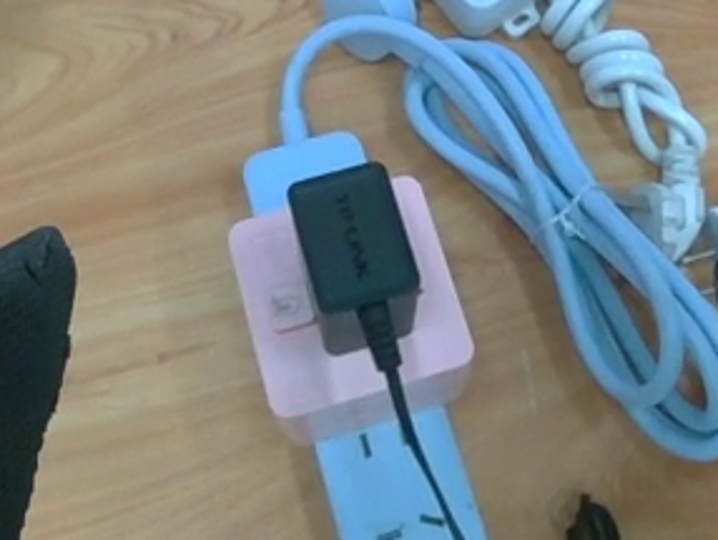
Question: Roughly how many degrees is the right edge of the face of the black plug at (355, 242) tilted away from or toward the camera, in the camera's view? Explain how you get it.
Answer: Normal (right, down, forward): (-0.04, -0.26, -0.97)
Result: toward by 2°

